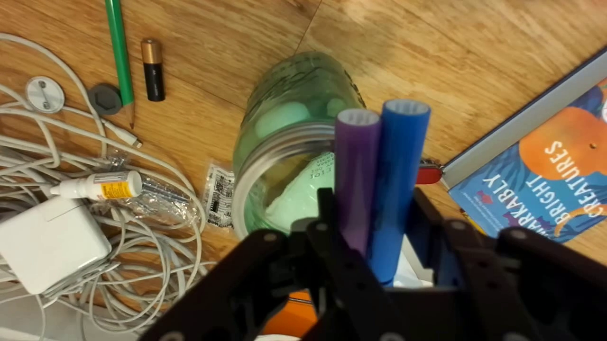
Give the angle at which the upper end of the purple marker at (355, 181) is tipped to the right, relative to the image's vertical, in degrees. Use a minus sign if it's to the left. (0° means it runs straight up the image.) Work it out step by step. Ends: upper (357, 109); lower (353, 255)
Result: 2
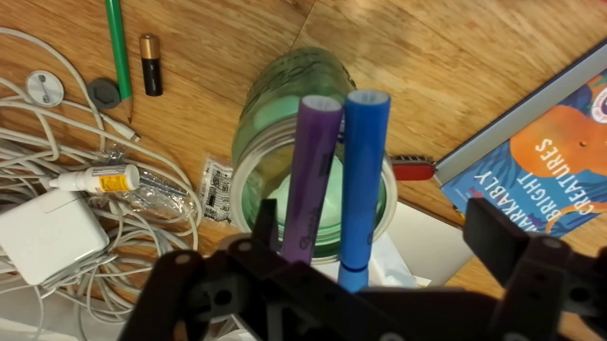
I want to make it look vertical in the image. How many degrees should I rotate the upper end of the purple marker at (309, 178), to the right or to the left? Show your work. Ends: upper (323, 96); lower (295, 262)
Result: Turn it to the left by 9°
